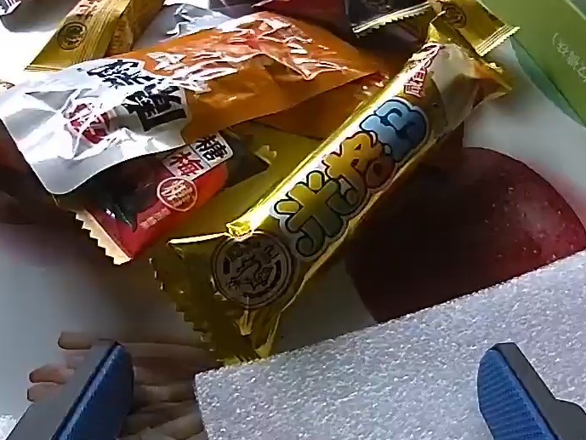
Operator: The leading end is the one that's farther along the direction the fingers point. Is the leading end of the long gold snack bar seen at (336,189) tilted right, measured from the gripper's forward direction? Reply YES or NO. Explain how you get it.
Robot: Ends: upper (475,46); lower (195,332)
Axis, lower to upper (right, down, forward): (0.66, -0.67, 0.34)
Fingers: (0.00, -0.28, 0.96)
Result: YES
